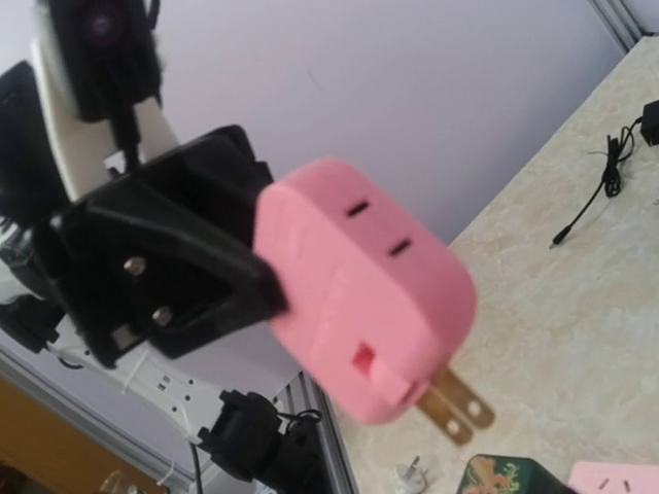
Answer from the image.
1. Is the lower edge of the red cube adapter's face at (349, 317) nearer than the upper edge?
No
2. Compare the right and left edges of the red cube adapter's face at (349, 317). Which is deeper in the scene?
The left edge
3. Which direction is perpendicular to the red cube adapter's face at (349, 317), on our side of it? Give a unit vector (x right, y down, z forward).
[-0.74, 0.43, -0.52]
